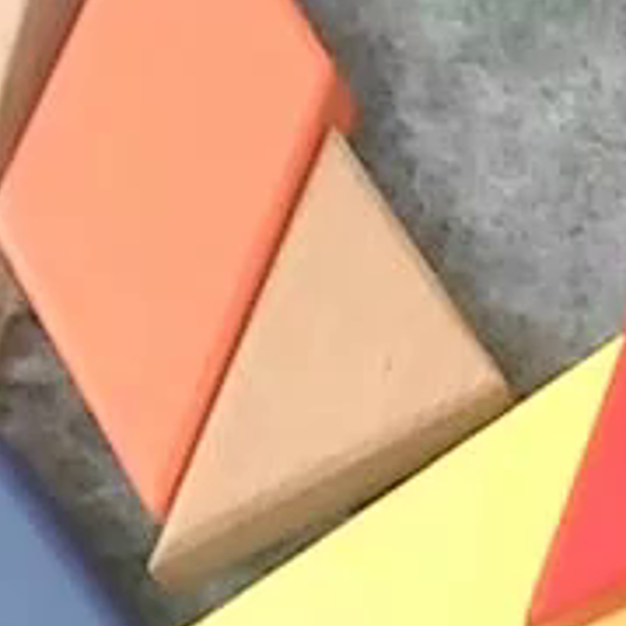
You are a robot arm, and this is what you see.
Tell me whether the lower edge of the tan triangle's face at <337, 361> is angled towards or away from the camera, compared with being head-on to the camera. Towards the camera.
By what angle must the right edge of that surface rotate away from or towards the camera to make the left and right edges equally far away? Turn it 21° away from the camera.
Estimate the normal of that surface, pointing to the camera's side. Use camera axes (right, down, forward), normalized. x=-0.34, y=-0.42, z=-0.84
